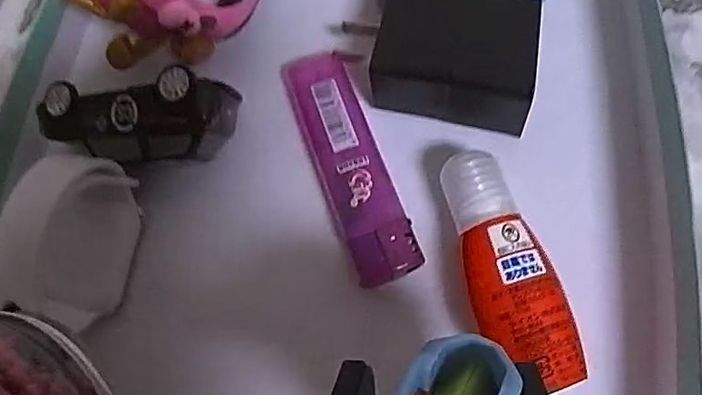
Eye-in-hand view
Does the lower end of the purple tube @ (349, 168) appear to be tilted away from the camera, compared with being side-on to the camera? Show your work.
Ends: lower (396, 280); upper (305, 55)
Axis, upper to lower (right, down, forward): [0.35, 0.86, -0.37]
Result: no
